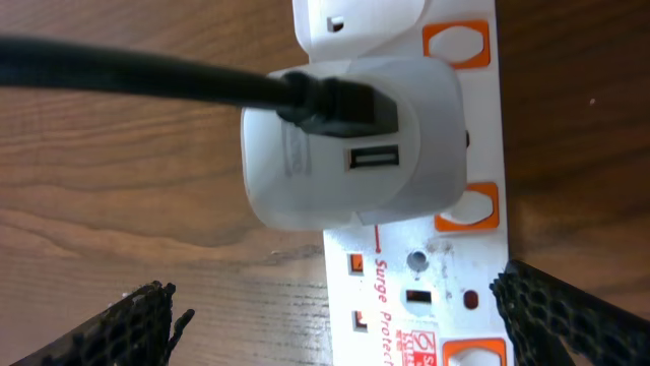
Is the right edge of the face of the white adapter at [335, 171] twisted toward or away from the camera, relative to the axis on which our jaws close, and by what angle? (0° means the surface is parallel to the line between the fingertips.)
21° toward
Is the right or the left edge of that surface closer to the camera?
right
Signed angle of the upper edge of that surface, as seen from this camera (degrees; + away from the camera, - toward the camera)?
-4
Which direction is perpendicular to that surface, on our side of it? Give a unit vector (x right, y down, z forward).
x=-0.36, y=0.10, z=-0.93
